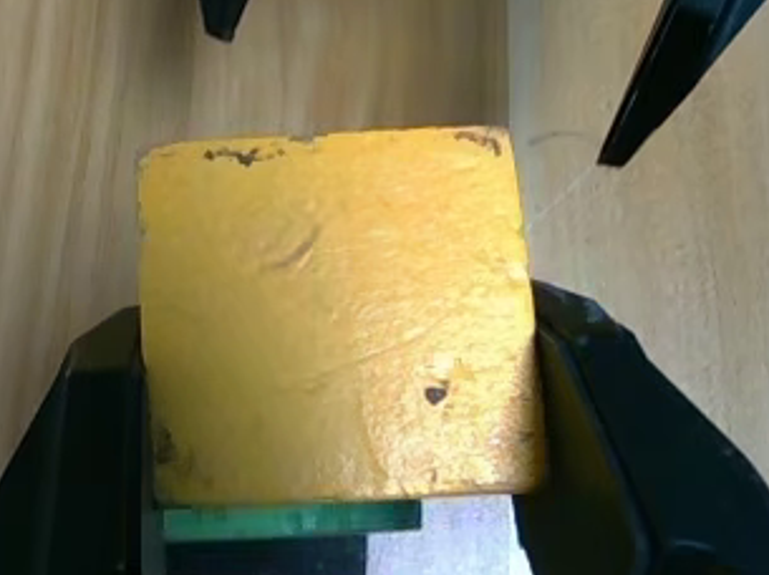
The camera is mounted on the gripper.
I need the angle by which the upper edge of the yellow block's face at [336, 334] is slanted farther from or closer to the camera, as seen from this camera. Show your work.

Normal (right, down, forward): (0.08, -0.27, -0.96)
Result: 13 degrees farther

